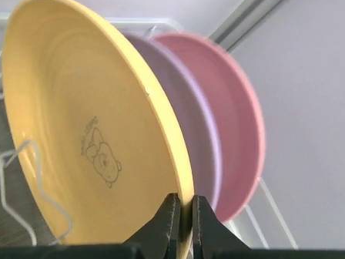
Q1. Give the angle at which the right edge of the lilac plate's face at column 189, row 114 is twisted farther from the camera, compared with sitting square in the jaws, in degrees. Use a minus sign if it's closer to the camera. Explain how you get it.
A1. Normal (right, down, forward): (-0.72, 0.17, -0.67)
Line between the fingertips: (1.00, 0.00, -0.07)
Result: -43

